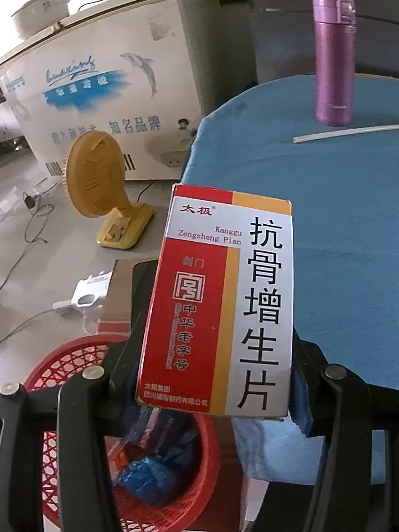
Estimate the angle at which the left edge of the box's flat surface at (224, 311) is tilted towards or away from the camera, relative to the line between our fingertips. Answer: 6° towards
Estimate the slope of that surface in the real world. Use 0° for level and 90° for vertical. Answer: 21°
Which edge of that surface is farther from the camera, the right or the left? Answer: Right
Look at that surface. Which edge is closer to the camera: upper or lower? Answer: Lower
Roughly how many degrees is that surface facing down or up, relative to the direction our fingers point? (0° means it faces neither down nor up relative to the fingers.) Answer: 42° up
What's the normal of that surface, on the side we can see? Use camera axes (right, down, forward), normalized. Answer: x=0.09, y=-0.37, z=-0.92
